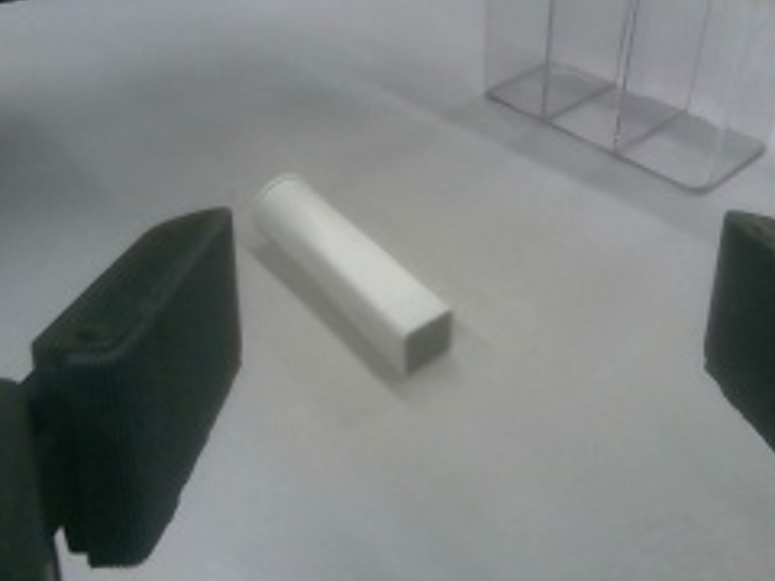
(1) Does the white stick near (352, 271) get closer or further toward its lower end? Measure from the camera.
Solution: closer
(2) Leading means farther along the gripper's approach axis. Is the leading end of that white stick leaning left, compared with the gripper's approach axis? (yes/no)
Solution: yes
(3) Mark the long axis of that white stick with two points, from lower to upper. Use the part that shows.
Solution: (437, 357) and (267, 184)
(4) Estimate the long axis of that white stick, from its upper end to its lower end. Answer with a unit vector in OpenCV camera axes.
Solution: x=0.58, y=0.58, z=-0.57
